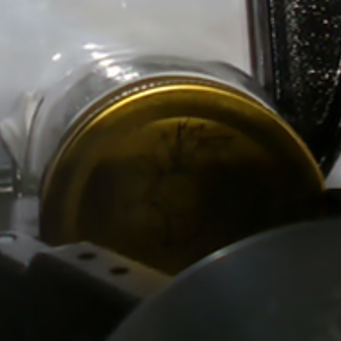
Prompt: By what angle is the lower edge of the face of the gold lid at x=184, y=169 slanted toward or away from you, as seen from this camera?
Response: 13 degrees away

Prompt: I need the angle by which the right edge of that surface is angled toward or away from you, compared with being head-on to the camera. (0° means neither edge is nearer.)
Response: 12 degrees away

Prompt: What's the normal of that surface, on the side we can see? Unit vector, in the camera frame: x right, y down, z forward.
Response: [0.19, 0.22, -0.96]

